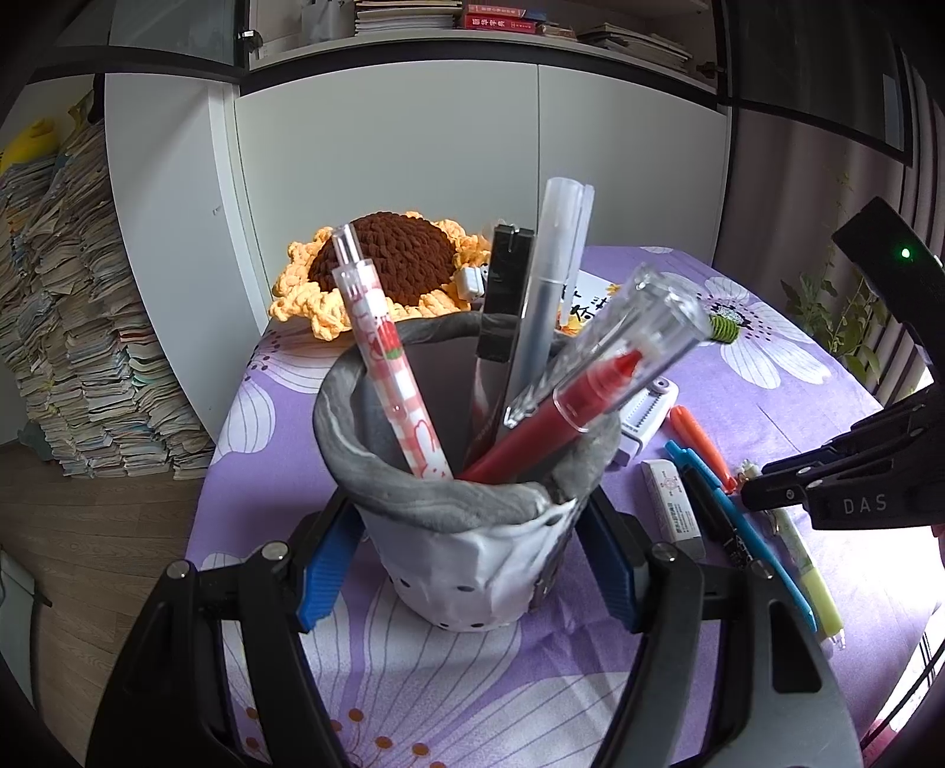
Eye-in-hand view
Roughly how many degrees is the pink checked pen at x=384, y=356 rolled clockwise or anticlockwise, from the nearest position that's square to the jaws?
19 deg anticlockwise.
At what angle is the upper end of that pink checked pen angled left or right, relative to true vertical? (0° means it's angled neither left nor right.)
10 deg left.
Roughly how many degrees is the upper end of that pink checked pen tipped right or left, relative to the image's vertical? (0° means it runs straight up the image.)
20 deg left.
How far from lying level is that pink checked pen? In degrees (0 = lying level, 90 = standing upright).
58 deg.
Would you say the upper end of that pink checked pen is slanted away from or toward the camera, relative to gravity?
Away from the camera.
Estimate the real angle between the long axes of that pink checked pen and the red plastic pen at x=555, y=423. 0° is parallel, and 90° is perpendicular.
60 deg.
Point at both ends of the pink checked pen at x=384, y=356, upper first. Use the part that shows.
x=340, y=226 and x=435, y=485
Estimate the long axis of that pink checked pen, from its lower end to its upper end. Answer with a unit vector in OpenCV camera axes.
x=-0.32, y=-0.93, z=-0.19
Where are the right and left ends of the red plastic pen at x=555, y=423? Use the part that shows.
x=639, y=352 and x=467, y=491
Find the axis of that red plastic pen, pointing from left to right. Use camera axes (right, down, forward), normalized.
x=0.50, y=-0.58, z=-0.65
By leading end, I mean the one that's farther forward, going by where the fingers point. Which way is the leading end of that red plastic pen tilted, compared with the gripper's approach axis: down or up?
Down.
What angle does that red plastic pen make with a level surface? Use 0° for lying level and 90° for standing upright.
57 deg.
